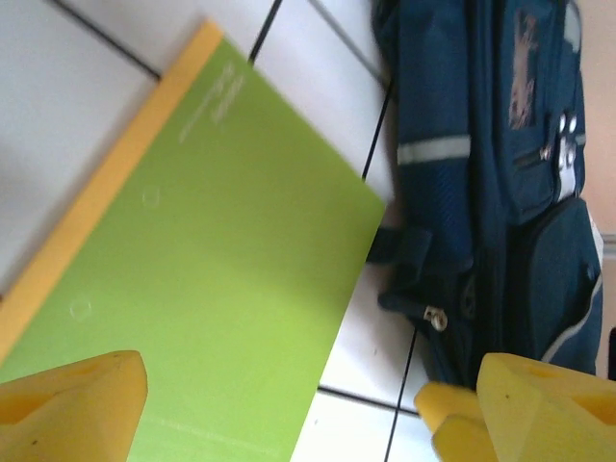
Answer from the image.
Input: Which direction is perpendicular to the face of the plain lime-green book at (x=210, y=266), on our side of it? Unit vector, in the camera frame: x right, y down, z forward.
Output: [0.68, 0.00, -0.74]
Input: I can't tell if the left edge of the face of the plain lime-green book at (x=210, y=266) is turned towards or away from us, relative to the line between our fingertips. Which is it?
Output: towards us
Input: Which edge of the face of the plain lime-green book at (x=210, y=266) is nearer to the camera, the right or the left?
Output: the left edge
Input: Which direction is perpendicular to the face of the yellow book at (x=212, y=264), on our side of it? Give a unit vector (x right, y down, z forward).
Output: [0.68, 0.00, -0.74]
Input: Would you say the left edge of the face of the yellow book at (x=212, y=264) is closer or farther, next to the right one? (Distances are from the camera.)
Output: closer
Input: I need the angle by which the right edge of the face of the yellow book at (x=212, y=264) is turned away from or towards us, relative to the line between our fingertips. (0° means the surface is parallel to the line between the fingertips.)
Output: away from us by 43°
